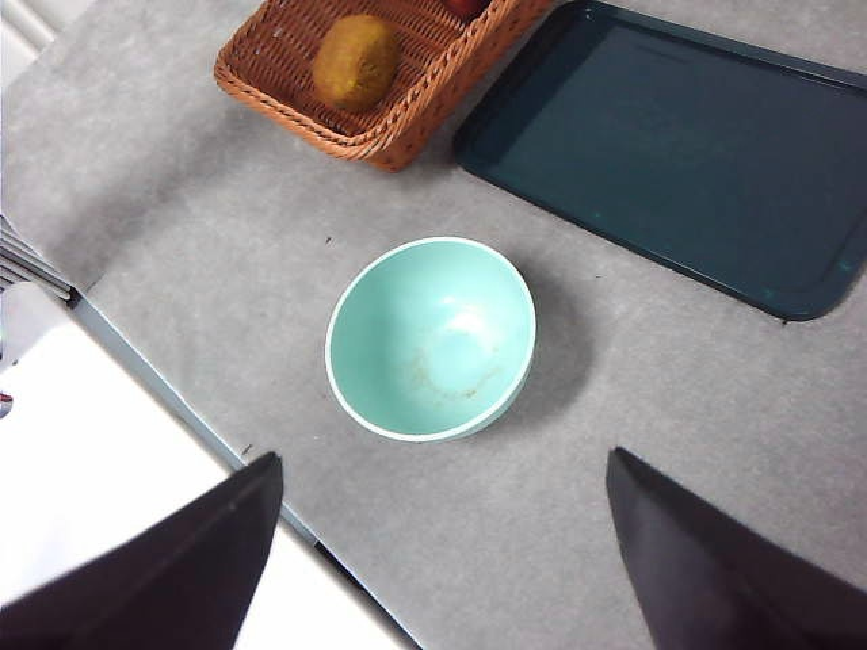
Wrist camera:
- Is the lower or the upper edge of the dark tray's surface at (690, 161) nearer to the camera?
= the lower edge
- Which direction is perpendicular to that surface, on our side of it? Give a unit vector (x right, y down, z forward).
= [-0.32, -0.39, -0.86]
